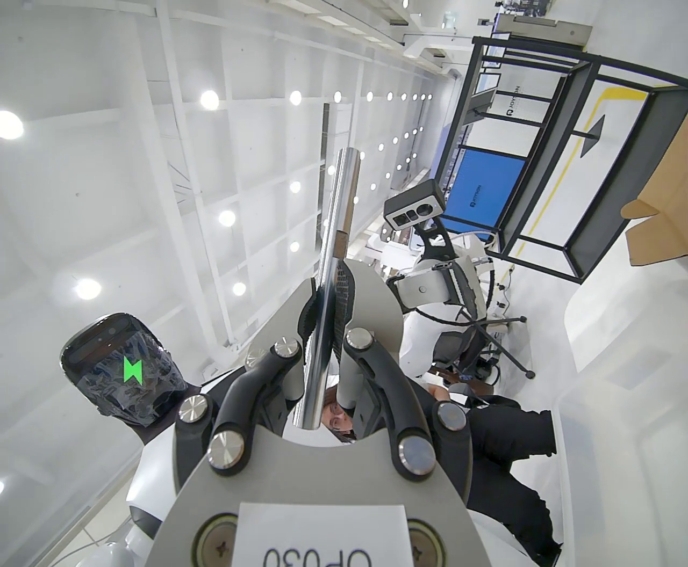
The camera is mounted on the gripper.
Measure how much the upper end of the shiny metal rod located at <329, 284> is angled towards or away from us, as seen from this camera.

away from us by 4 degrees

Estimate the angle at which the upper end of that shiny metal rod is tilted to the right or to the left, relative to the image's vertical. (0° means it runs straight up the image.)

to the right by 9 degrees

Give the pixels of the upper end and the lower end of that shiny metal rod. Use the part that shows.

<350, 147> and <306, 429>

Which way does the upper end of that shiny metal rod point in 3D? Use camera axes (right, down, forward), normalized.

x=0.15, y=-0.99, z=0.07

